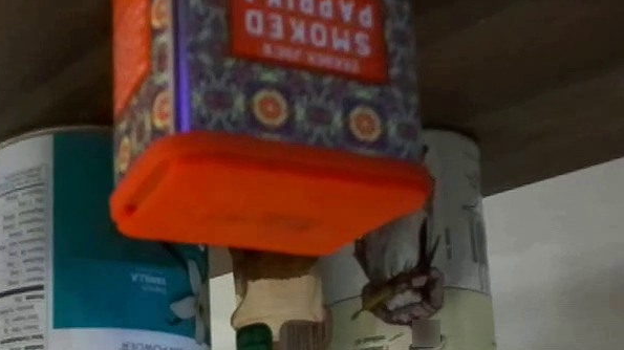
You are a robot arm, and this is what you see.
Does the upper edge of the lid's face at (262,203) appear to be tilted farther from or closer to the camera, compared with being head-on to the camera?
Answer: Closer to the camera
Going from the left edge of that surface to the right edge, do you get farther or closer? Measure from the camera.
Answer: Farther
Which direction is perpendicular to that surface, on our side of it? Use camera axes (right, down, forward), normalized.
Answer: [0.12, 0.89, -0.45]
